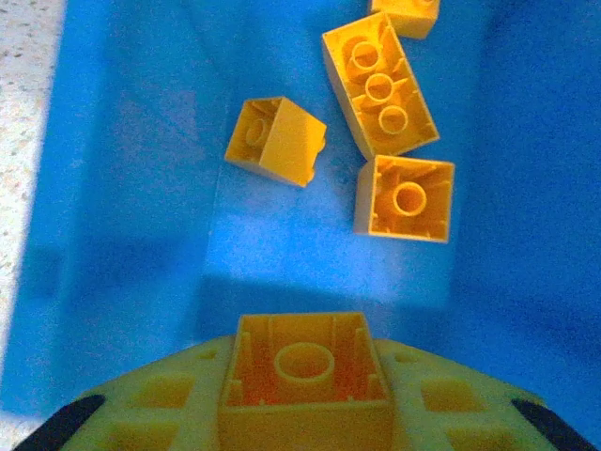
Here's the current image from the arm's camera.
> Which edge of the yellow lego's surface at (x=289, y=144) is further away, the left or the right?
Right
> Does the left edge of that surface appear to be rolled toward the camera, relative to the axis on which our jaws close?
Yes
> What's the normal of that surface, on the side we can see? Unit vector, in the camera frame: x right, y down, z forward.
[0.52, 0.23, -0.82]
